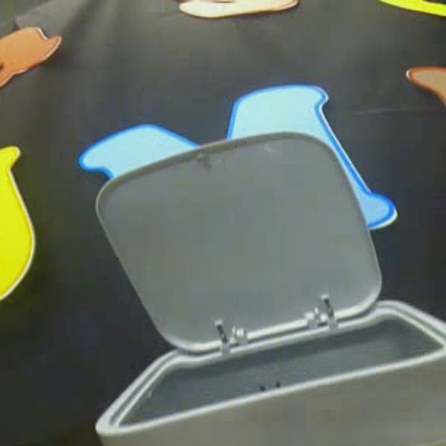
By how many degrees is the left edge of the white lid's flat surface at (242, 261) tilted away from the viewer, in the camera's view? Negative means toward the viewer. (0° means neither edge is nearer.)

0

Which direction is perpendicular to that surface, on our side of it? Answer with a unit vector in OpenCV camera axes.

[-0.04, 0.02, -1.00]

